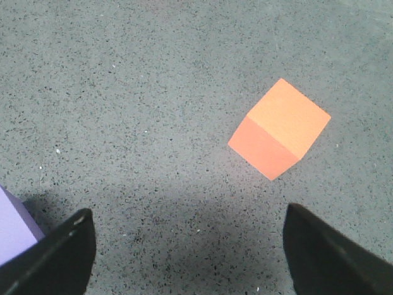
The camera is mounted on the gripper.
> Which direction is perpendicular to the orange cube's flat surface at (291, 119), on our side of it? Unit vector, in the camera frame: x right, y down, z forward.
(0.20, -0.40, -0.89)
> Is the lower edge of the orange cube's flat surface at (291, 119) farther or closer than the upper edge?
closer
